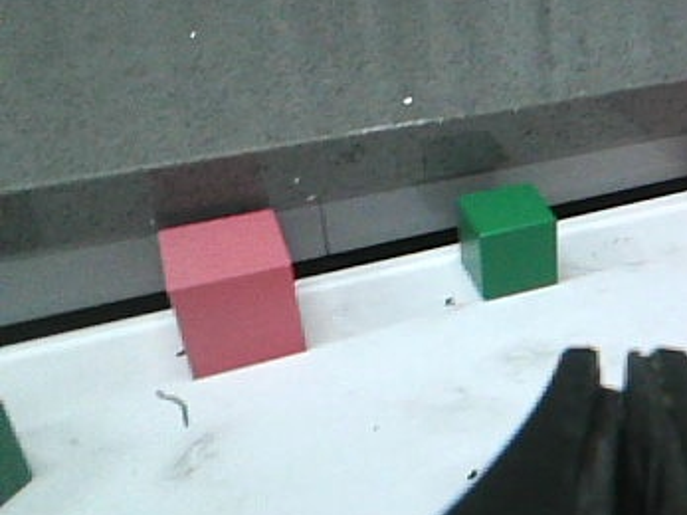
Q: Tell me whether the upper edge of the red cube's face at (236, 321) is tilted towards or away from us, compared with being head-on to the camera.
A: towards
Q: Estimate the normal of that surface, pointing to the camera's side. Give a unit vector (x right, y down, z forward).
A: [0.23, 0.54, -0.81]
